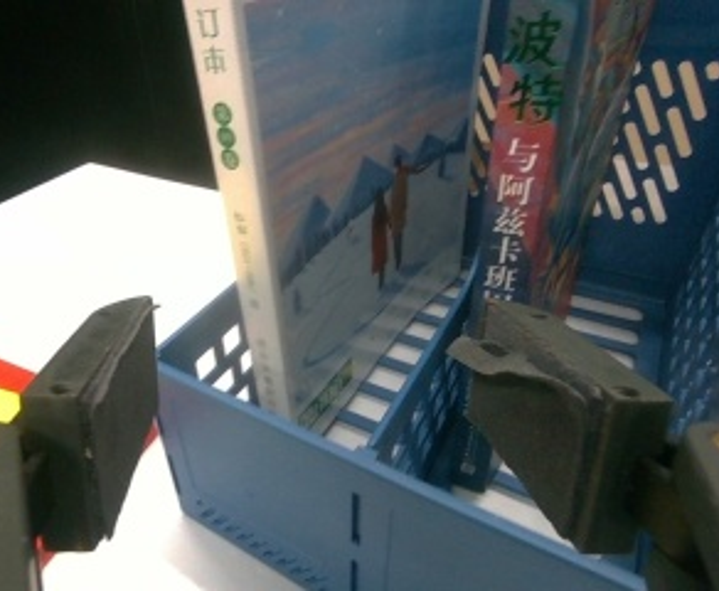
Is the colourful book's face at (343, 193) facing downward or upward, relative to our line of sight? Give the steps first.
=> Normal (right, down, forward): (0.87, 0.25, -0.43)
Result: downward
